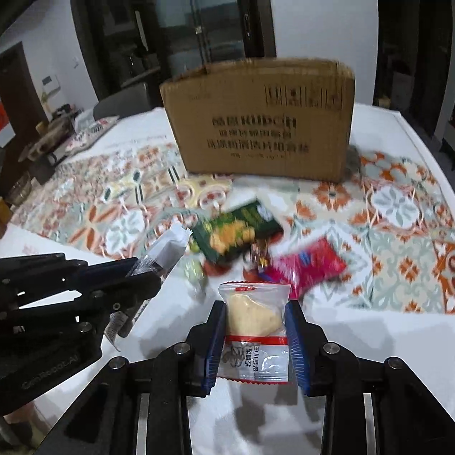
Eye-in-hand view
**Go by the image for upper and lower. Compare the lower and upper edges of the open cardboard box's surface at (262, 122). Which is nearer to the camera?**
Upper.

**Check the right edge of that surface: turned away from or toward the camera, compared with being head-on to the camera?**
Toward.

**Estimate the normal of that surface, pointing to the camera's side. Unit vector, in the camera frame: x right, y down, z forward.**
(-0.31, 0.78, -0.55)

